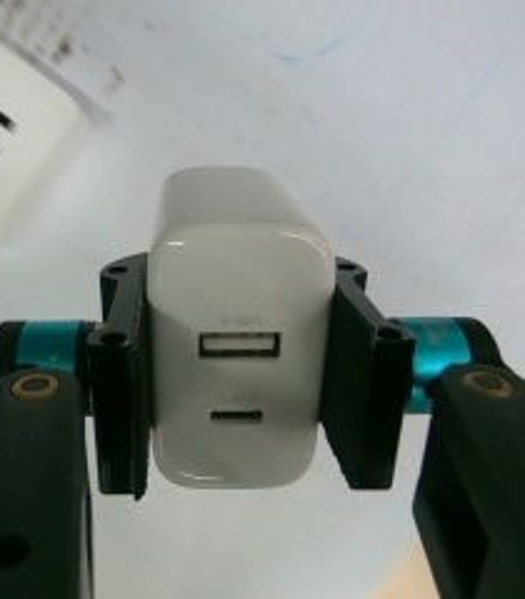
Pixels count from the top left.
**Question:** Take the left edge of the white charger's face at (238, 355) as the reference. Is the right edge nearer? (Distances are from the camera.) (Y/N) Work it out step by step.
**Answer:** Normal (right, down, forward): [0.18, 0.30, -0.94]
Result: N

